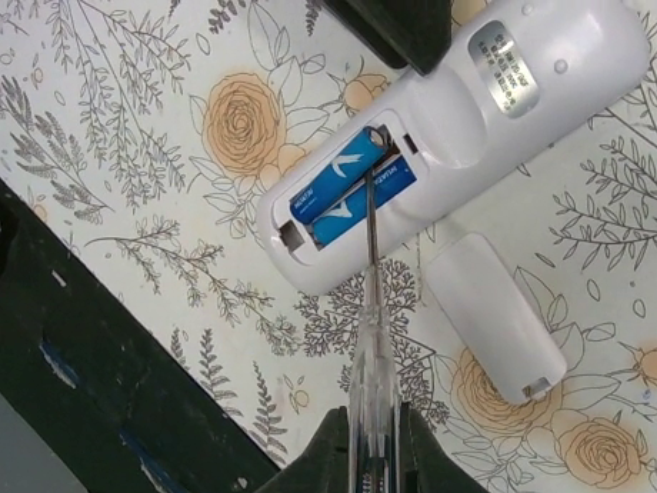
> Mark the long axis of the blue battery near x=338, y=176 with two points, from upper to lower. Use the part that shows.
x=381, y=132 and x=296, y=219
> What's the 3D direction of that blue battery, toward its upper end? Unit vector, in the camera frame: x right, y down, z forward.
(0.66, -0.63, -0.41)
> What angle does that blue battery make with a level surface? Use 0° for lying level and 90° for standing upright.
2 degrees.
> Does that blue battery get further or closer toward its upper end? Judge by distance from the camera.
Closer.
